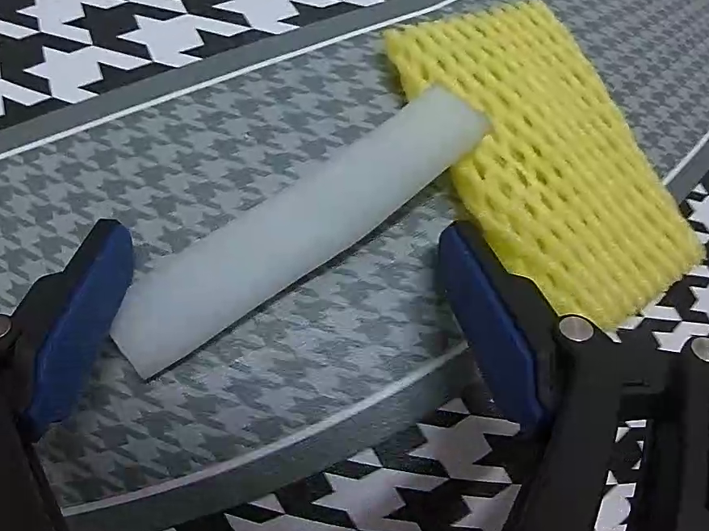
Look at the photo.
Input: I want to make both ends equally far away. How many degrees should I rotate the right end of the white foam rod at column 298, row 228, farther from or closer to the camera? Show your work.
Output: Ends: right column 471, row 99; left column 117, row 344
Axis, left to right (right, down, forward): [0.76, -0.59, 0.26]
Result: turn it 15° closer to the camera
